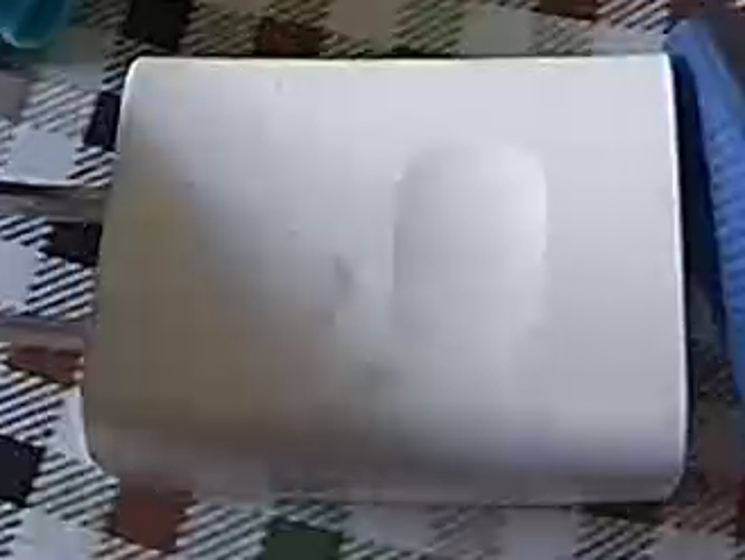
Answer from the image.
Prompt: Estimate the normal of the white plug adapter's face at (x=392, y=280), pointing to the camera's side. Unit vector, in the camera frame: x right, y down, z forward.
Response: (-0.01, -0.17, -0.99)

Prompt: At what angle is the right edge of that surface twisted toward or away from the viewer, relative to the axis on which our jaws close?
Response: 3° toward the viewer.

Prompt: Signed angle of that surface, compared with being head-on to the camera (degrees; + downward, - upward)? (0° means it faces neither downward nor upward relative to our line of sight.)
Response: -10

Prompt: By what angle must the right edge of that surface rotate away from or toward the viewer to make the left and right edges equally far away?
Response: 0°.

